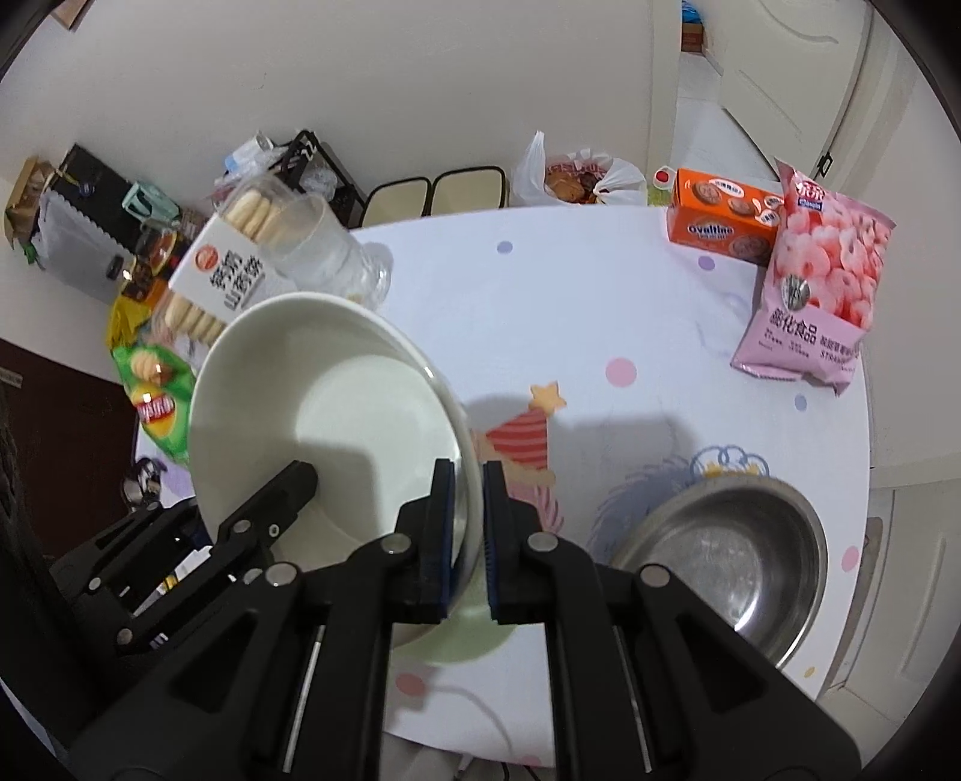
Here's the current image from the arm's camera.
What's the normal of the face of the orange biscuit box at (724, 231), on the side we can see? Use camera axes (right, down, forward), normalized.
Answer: [-0.28, 0.95, -0.15]
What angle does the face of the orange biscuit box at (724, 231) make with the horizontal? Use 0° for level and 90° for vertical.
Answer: 90 deg
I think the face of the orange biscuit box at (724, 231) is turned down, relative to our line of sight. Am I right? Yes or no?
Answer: yes
